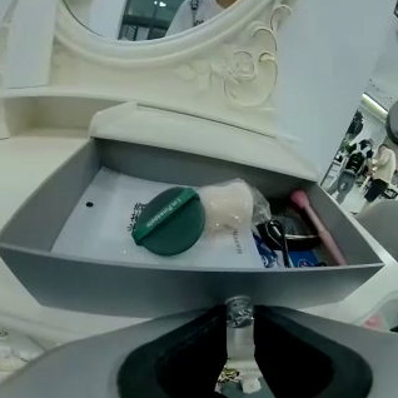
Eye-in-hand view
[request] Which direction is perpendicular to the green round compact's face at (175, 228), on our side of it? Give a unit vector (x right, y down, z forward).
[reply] x=0.07, y=-0.23, z=-0.97
